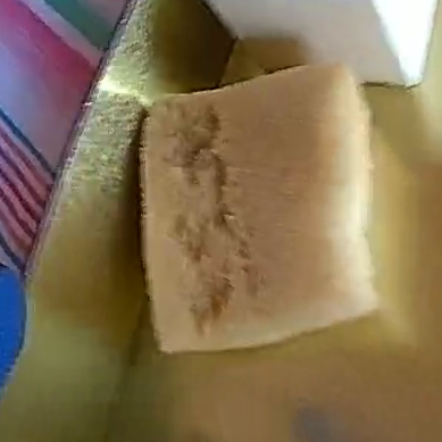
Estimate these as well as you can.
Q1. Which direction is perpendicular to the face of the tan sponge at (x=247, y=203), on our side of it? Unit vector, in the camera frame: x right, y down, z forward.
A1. (-0.47, -0.15, -0.87)

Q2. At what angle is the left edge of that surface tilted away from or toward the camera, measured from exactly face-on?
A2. 26° away

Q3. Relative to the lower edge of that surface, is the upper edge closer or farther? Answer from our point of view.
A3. Farther

